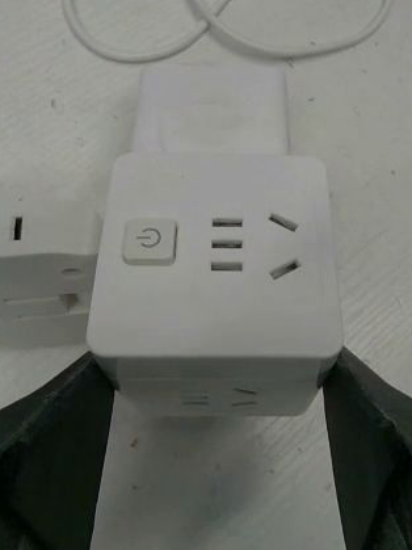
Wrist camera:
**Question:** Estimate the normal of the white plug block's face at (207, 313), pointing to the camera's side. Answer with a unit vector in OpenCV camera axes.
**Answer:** (-0.02, -0.45, -0.90)

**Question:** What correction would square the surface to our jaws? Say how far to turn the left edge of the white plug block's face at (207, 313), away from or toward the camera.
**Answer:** turn it 2 deg away from the camera

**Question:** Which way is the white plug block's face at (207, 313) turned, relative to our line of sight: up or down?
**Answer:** up

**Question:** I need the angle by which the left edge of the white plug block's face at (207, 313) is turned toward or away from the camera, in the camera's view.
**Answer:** 1 deg away from the camera

